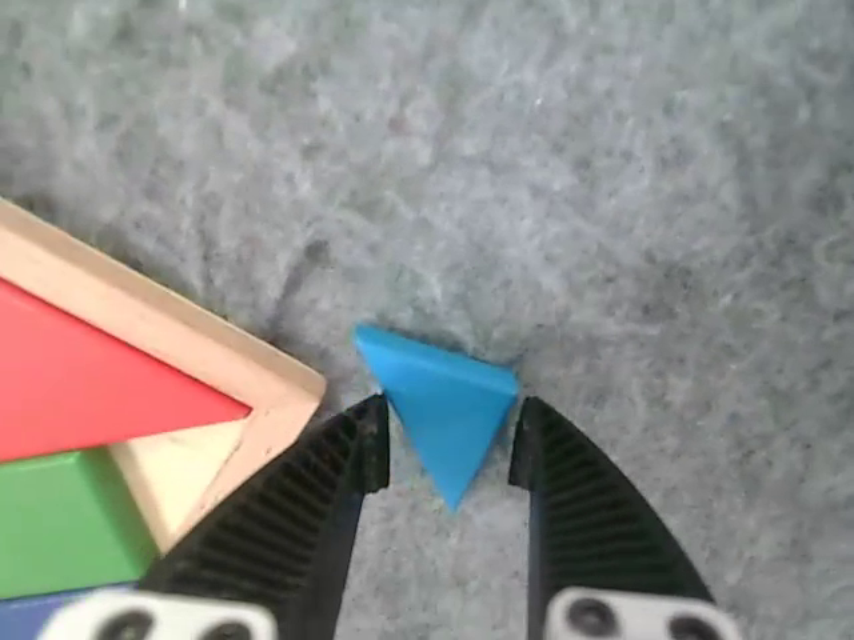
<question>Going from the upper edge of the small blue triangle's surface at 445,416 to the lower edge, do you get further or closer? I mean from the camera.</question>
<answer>further</answer>
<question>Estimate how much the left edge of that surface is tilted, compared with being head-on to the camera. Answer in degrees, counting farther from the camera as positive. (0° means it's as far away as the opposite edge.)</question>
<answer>1</answer>
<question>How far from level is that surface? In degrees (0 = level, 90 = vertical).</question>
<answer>4°</answer>
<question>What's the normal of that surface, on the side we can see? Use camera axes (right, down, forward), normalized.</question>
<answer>x=-0.04, y=0.41, z=-0.91</answer>
